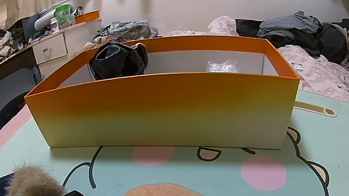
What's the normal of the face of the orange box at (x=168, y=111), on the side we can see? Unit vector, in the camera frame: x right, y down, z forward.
x=-0.16, y=0.50, z=-0.85
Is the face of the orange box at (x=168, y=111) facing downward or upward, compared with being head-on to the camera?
downward
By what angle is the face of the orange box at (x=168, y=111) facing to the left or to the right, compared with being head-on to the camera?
to the left by 13°
